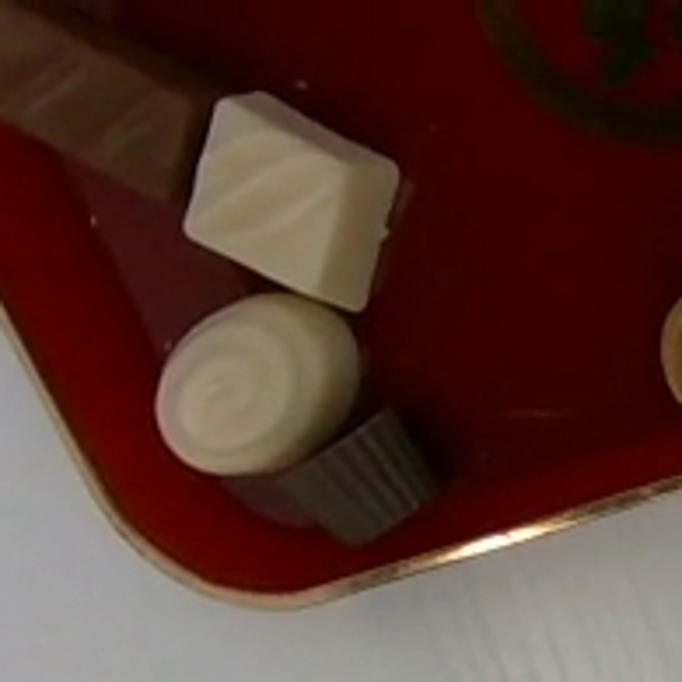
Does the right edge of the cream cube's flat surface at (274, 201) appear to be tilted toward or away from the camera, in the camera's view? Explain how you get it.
Normal (right, down, forward): [-0.36, 0.11, -0.93]
Result: Toward.

